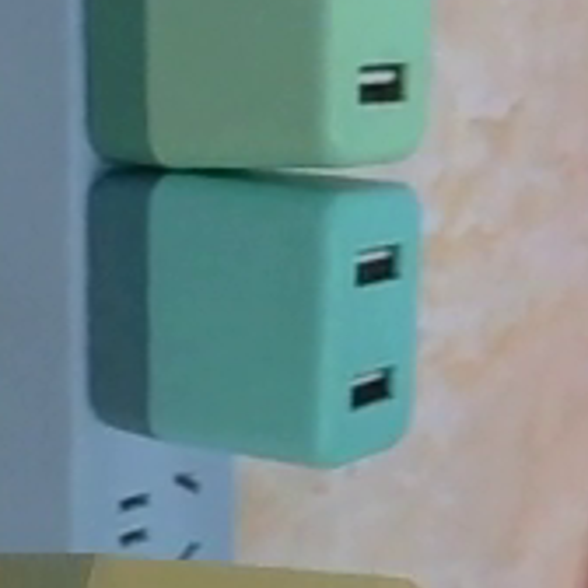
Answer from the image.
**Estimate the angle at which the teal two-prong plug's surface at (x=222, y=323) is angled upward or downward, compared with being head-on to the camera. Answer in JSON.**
{"direction": "down", "degrees": 8}

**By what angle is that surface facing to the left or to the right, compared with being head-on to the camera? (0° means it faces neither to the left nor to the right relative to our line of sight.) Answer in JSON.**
{"direction": "left", "degrees": 37}

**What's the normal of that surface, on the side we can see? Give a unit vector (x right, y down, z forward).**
x=-0.56, y=0.10, z=-0.82

